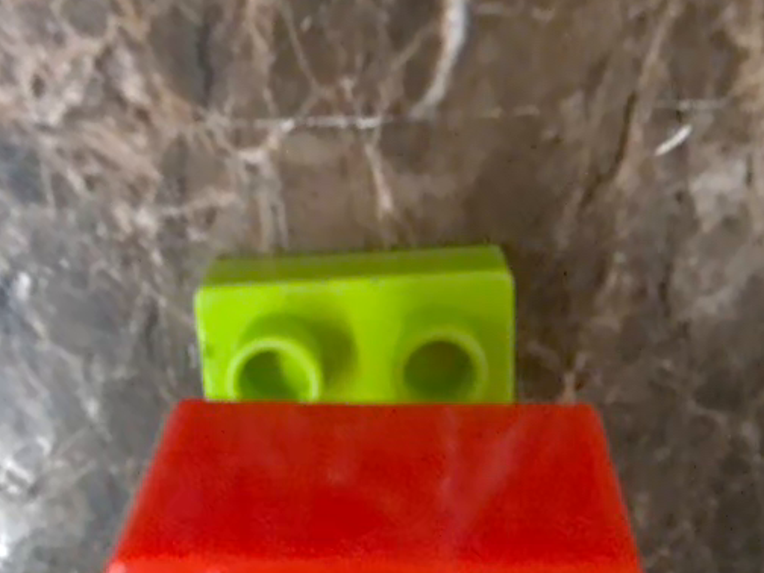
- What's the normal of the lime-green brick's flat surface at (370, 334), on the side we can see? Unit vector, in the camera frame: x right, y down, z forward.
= [-0.01, 0.31, -0.95]
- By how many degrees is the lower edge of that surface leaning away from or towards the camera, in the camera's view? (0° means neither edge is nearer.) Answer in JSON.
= {"direction": "away", "degrees": 21}
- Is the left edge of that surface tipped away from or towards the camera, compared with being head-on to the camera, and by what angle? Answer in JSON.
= {"direction": "away", "degrees": 1}
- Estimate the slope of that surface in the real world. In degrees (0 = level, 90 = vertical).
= 1°
